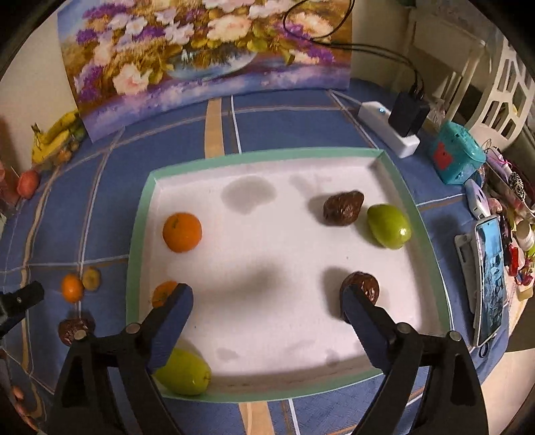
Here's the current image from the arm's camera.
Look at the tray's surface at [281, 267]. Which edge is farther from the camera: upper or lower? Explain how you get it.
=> Normal (right, down, forward): x=-0.02, y=-0.49, z=-0.87
Result: upper
